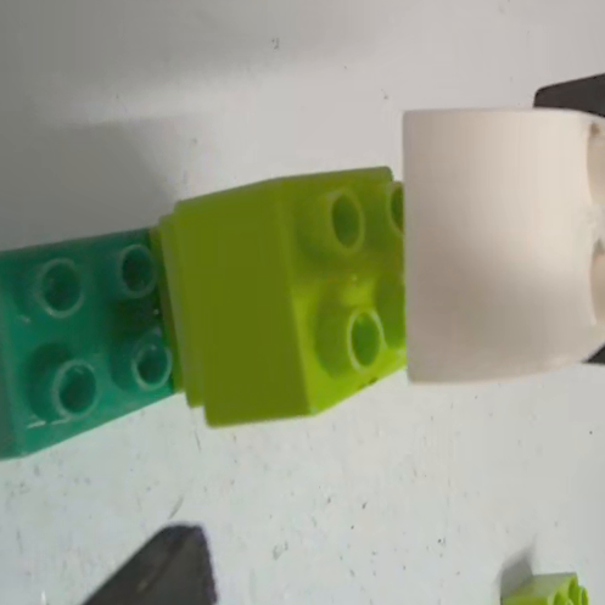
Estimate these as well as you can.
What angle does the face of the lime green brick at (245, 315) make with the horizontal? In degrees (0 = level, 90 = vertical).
88 deg.
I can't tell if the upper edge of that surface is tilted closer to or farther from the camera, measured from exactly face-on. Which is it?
Closer to the camera.
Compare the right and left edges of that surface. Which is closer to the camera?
The right edge.
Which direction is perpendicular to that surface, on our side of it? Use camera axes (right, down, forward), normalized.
x=-0.60, y=0.22, z=-0.77
